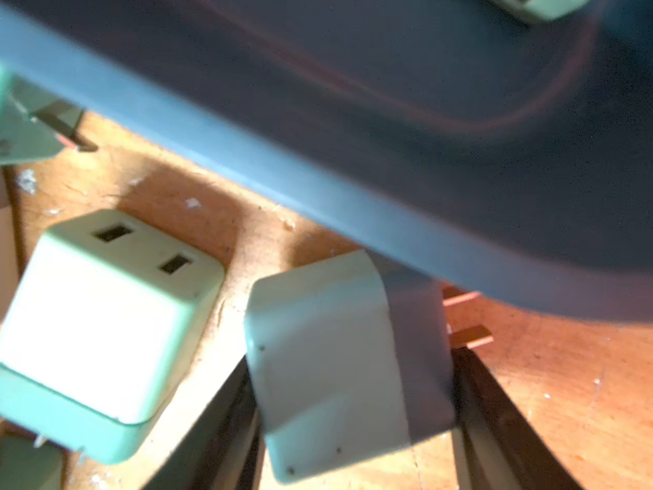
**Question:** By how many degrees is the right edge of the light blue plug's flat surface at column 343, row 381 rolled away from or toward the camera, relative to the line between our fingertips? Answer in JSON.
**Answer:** {"direction": "away", "degrees": 6}

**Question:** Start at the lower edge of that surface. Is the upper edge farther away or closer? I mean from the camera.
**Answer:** Closer.

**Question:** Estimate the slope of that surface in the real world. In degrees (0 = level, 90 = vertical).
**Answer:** 11°.

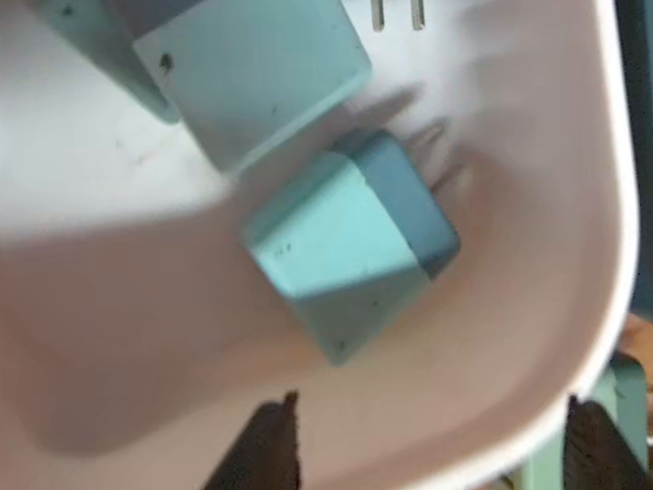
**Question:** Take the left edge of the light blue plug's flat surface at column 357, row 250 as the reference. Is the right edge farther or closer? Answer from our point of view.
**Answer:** Farther.

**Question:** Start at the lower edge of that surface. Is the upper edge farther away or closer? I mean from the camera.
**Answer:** Closer.

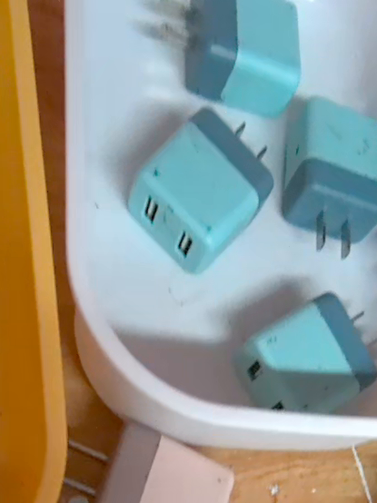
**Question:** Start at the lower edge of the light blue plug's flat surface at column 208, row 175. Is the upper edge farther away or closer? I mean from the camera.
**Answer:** Farther away.

